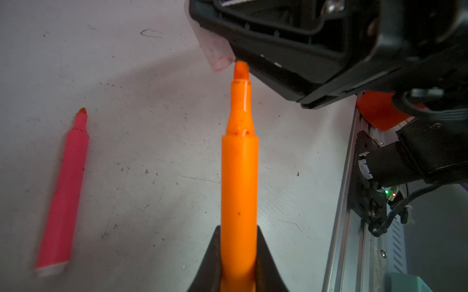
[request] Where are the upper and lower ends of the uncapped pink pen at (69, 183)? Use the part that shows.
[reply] (83, 107) and (51, 275)
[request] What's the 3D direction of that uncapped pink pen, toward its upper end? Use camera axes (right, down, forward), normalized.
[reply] (-0.19, -0.91, 0.37)
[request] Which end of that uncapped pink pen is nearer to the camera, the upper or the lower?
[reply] lower
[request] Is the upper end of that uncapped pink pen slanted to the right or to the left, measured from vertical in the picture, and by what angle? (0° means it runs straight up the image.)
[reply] 11 degrees right
